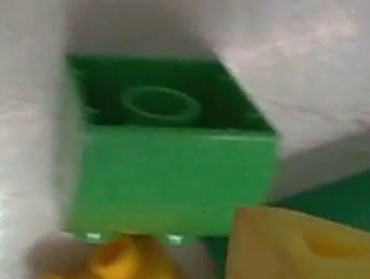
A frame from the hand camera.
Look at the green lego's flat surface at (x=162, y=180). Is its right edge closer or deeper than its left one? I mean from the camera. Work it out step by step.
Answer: Normal (right, down, forward): x=0.28, y=0.53, z=-0.80
Result: Deeper.
